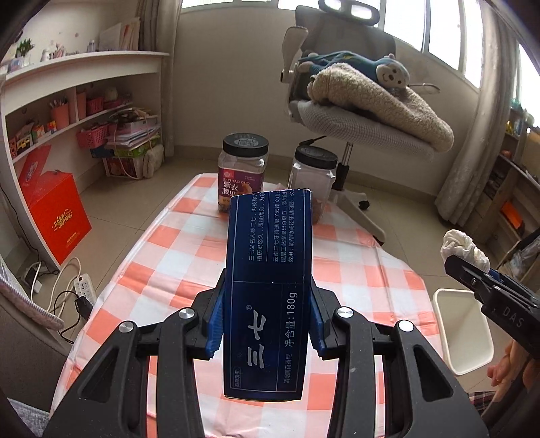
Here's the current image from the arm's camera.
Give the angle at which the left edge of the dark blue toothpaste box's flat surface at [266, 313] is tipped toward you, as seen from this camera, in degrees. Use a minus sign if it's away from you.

-5

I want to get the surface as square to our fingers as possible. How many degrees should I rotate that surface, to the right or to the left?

Turn it to the right by 7 degrees

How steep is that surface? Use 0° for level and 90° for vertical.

36 degrees

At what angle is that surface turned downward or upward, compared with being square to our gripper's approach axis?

Upward by 32 degrees

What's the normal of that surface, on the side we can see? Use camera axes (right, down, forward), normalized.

x=-0.07, y=-0.30, z=-0.95

